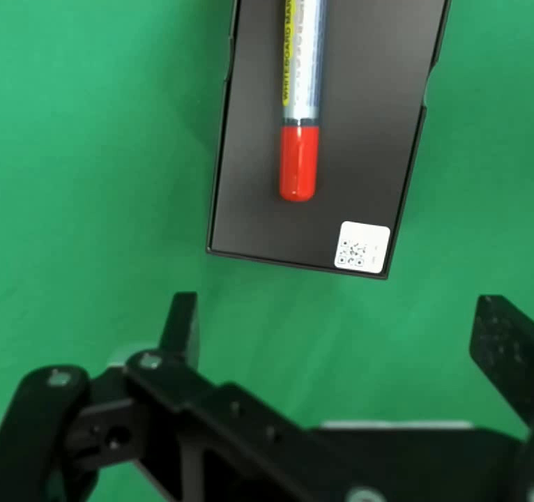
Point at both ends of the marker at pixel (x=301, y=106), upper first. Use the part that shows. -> (x=306, y=0) and (x=296, y=201)
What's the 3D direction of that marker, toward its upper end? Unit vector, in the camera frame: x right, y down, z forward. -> x=0.04, y=-0.97, z=-0.25
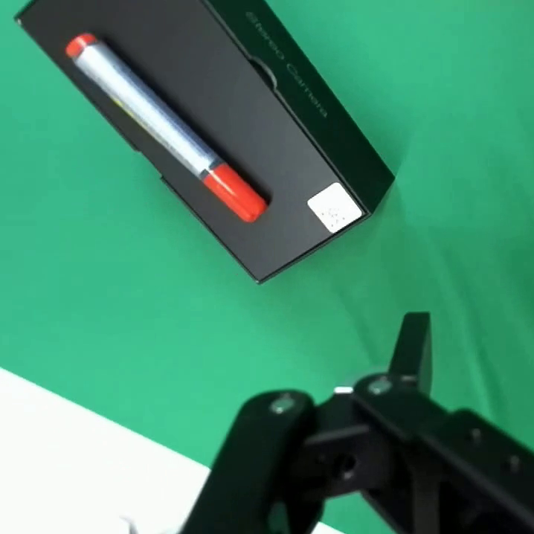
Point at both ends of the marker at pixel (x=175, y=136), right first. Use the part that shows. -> (x=259, y=216) and (x=74, y=38)
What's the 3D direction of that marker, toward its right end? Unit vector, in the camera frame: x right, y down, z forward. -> x=0.71, y=0.71, z=0.03
